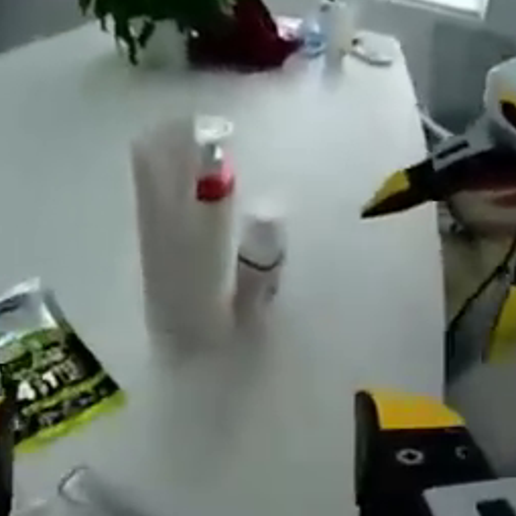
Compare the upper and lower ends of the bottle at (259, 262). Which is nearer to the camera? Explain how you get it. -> Ends: upper (269, 207); lower (248, 317)
Axis, lower to upper (right, down, forward): x=0.15, y=-0.83, z=-0.54
Result: Upper
